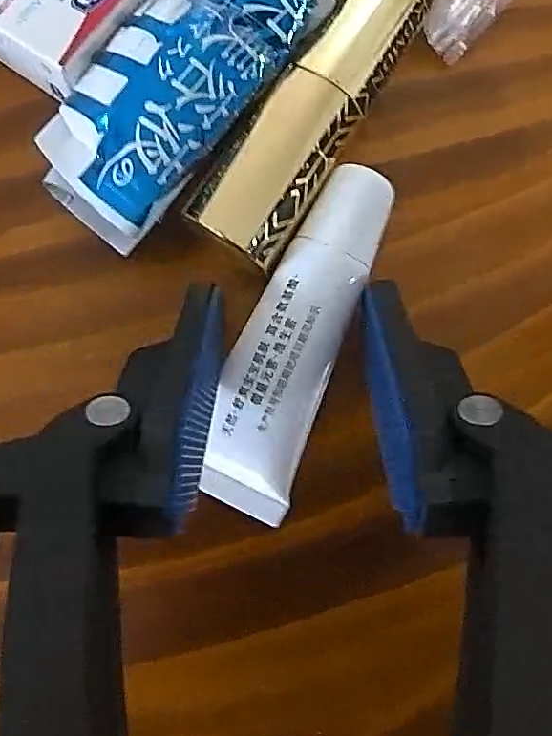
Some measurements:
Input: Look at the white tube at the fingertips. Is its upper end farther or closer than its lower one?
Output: farther
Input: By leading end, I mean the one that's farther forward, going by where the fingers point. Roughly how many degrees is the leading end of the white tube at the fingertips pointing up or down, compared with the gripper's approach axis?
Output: up by 49°
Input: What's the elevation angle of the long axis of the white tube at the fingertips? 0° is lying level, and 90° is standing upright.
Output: 2°
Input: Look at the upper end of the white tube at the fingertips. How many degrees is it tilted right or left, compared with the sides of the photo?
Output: right by 21°
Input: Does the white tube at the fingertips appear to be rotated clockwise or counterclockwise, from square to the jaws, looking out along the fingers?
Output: clockwise
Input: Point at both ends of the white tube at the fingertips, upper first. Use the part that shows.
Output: (x=359, y=165) and (x=227, y=509)
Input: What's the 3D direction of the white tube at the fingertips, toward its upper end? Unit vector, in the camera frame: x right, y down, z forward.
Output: x=0.35, y=-0.93, z=0.08
